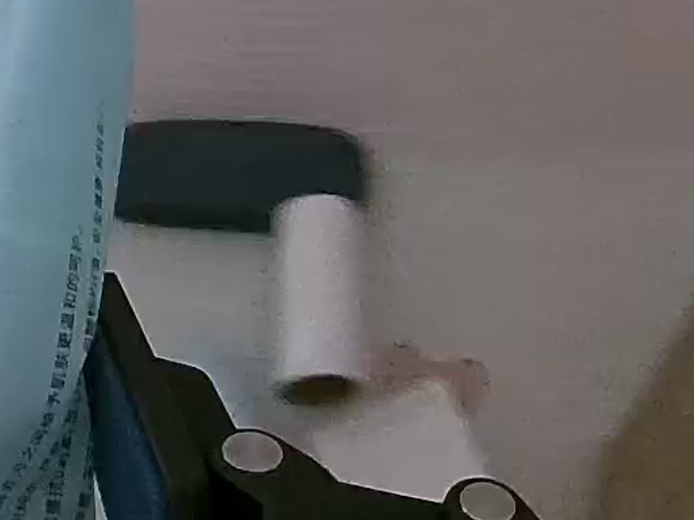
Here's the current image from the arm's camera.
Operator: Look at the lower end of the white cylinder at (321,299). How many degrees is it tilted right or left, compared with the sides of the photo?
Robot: 1 degree right.
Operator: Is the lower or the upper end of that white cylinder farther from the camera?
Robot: Upper.
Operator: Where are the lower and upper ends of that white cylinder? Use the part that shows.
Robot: (319,403) and (317,194)
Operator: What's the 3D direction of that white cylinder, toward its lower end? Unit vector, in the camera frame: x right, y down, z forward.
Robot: [0.06, 0.85, -0.52]
